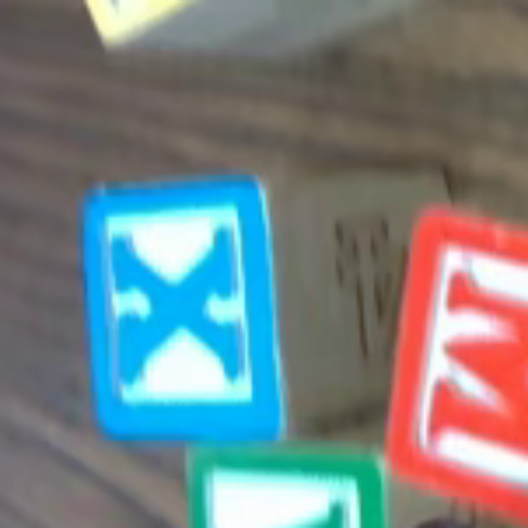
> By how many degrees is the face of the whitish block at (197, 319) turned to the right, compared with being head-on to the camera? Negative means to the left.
-50
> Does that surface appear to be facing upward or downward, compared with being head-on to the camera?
Downward
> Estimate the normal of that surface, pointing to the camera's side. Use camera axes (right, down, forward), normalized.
(-0.74, 0.09, -0.67)
